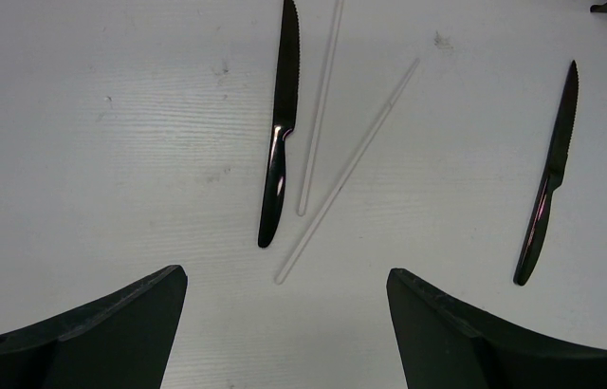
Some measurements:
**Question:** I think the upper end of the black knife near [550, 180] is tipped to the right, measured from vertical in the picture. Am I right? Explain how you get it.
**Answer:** Ends: upper [582, 60]; lower [522, 285]
Result: yes

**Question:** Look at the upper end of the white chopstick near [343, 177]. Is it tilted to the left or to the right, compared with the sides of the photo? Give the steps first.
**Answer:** Ends: upper [418, 58]; lower [277, 284]
Result: right

